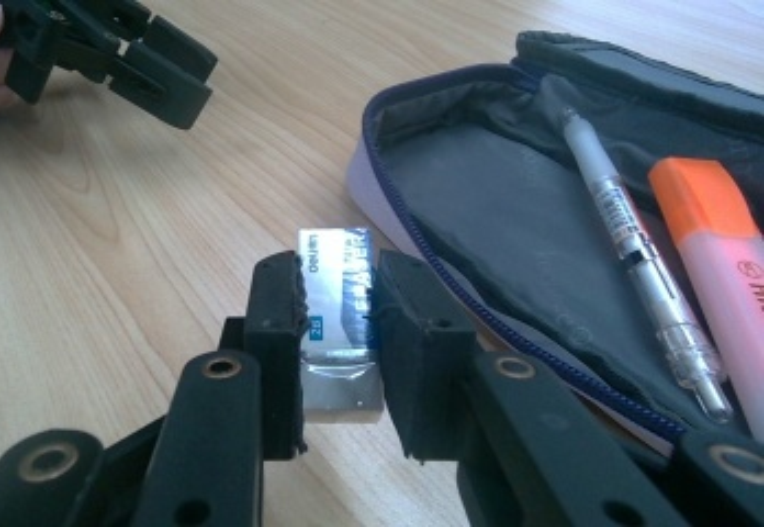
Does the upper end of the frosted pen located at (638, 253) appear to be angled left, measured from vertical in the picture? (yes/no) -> Yes
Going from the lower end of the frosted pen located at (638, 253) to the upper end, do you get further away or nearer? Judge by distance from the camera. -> Further away
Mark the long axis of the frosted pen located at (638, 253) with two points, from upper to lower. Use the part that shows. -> (566, 109) and (723, 421)
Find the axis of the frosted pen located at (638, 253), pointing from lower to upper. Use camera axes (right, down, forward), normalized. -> x=-0.08, y=-0.81, z=0.58
